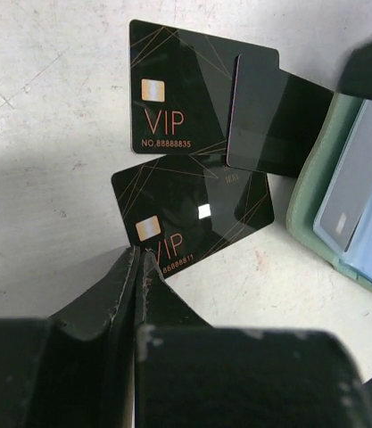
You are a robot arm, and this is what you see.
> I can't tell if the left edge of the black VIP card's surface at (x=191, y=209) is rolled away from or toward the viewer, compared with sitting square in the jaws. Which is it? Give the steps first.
Normal (right, down, forward): x=0.56, y=0.11, z=-0.82
Line between the fingertips: x=1.00, y=0.01, z=0.09
Result: Toward
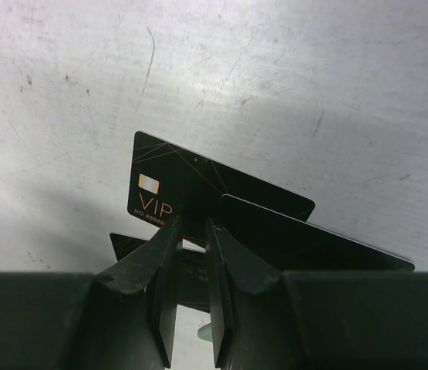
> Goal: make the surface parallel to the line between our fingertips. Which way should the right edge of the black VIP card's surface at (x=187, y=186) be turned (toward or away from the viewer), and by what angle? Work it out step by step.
Normal (right, down, forward): x=-0.32, y=0.52, z=-0.79
Line between the fingertips: x=1.00, y=0.00, z=0.05
Result: Turn it 21 degrees away from the viewer
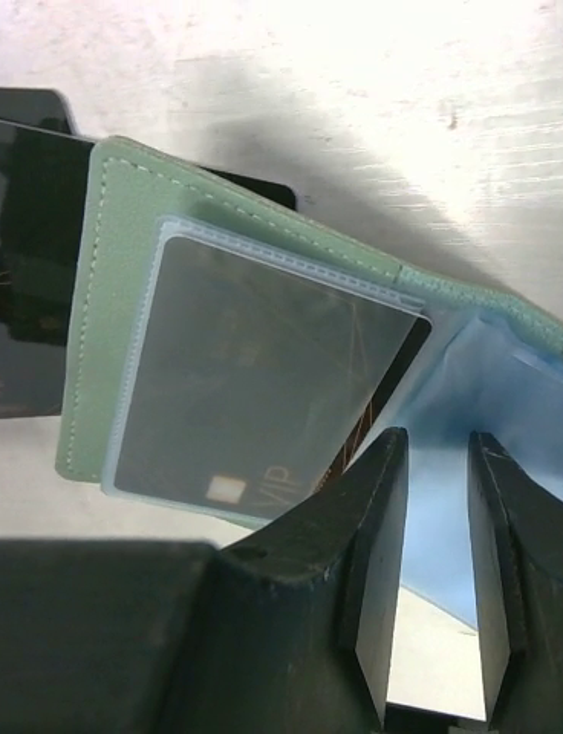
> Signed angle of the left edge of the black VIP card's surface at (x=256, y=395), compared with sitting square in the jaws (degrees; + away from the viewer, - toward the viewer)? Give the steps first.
Normal (right, down, forward): x=-0.15, y=0.66, z=-0.73
Line between the fingertips: x=0.97, y=0.01, z=-0.26
Result: -3
